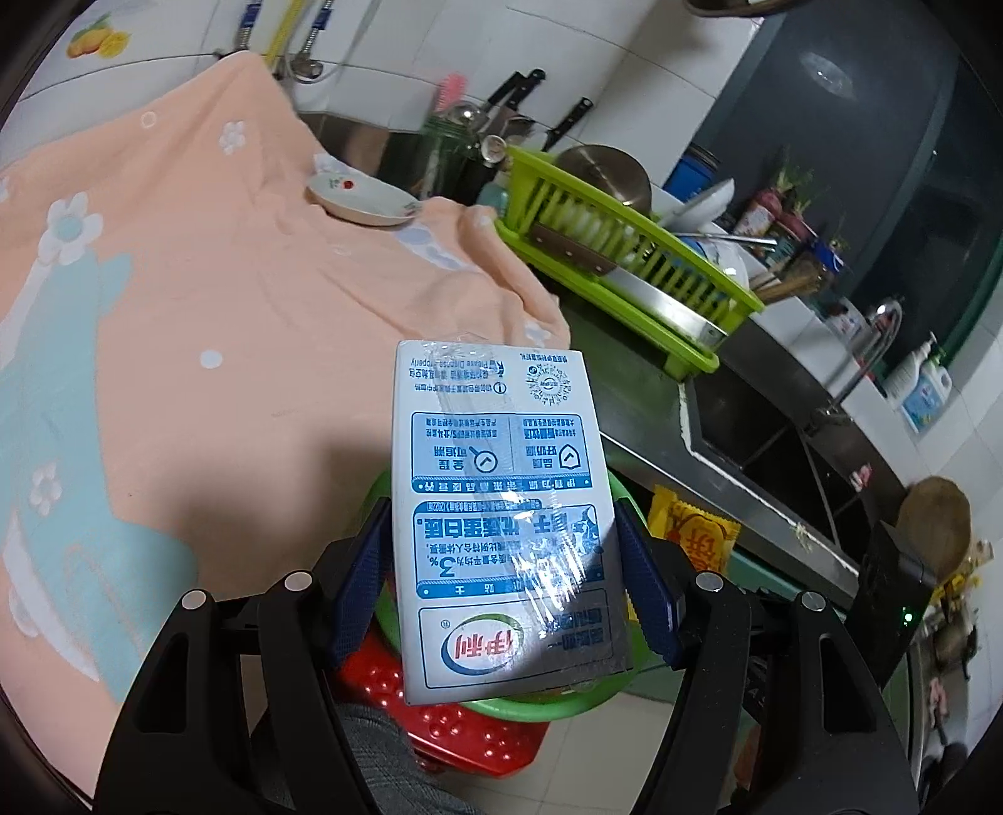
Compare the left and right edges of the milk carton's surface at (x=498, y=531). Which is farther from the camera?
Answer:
The right edge.
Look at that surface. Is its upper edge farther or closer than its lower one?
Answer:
Farther.
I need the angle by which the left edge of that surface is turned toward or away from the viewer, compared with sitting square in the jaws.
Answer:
Toward the viewer by 11 degrees.
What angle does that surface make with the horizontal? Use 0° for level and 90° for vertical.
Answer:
19 degrees.
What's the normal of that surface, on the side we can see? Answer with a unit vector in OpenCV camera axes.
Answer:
[0.20, -0.49, -0.85]
